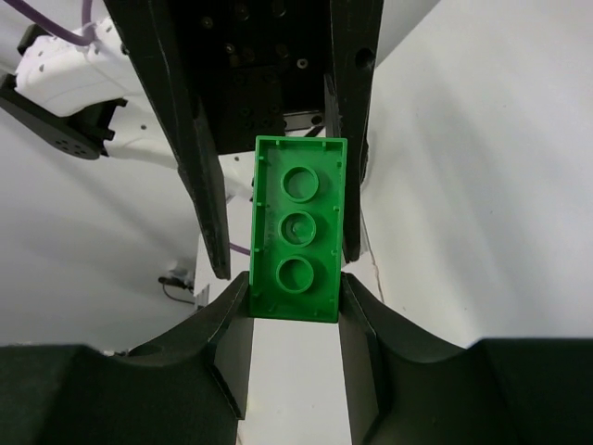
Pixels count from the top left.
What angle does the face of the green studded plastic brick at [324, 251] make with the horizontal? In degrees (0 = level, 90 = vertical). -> 49°
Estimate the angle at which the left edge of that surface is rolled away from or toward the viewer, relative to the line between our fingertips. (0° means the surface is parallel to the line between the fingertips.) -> 7° away from the viewer
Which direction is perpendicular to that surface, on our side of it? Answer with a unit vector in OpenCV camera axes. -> x=-0.13, y=-0.12, z=-0.98
